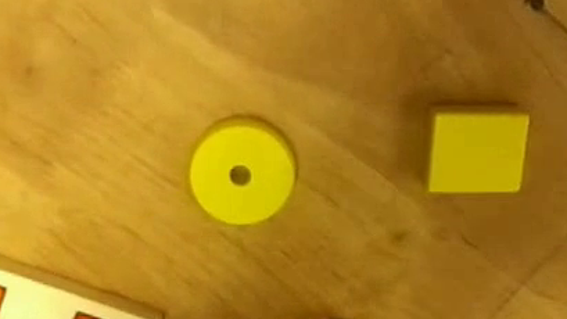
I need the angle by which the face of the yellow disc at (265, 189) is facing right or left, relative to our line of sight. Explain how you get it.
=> Normal (right, down, forward): x=0.07, y=0.26, z=-0.96
Result: right by 3 degrees
